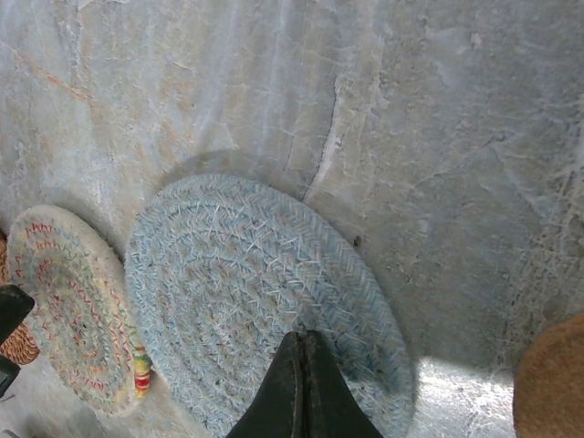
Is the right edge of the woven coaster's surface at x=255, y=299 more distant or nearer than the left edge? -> Nearer.
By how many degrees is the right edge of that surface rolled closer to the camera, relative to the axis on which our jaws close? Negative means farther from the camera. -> 30
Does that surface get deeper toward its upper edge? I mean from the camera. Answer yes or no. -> No.
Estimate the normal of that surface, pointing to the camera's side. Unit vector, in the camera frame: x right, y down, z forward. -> (-0.52, 0.26, -0.81)
